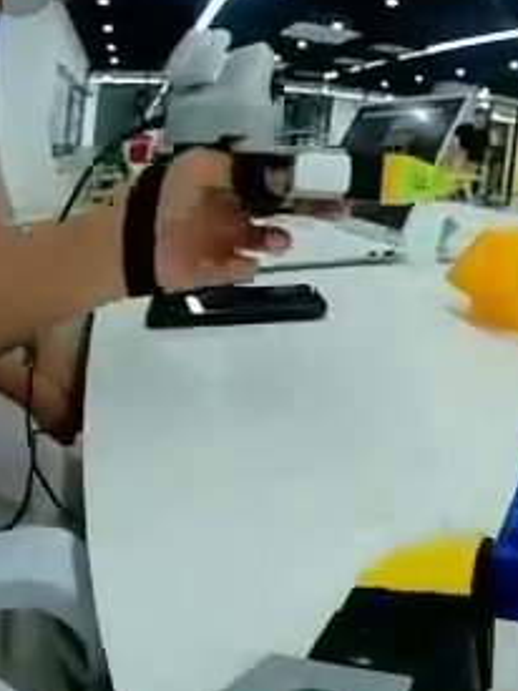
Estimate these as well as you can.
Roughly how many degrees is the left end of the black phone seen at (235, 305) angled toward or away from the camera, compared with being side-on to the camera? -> Toward by 4°
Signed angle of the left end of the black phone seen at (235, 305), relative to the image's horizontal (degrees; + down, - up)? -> 4
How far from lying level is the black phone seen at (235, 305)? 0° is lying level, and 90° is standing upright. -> 0°
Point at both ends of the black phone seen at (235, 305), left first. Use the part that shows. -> (146, 311) and (325, 300)
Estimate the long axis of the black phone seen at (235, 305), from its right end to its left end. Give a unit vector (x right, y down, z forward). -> x=-0.99, y=0.09, z=-0.11
